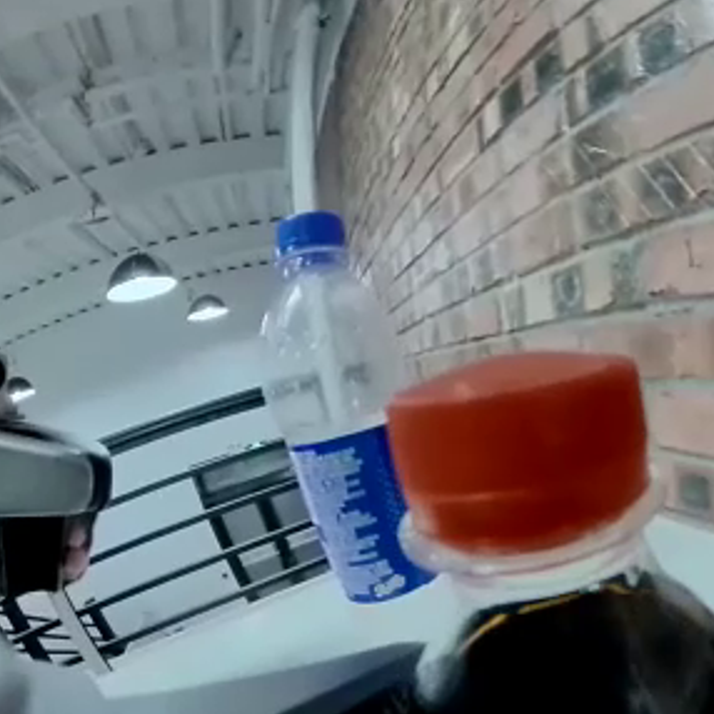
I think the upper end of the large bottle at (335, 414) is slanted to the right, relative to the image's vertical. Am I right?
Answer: No.
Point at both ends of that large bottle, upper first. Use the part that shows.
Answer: (318, 212) and (381, 601)
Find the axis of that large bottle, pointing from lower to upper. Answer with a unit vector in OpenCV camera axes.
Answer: x=-0.12, y=-0.98, z=0.18
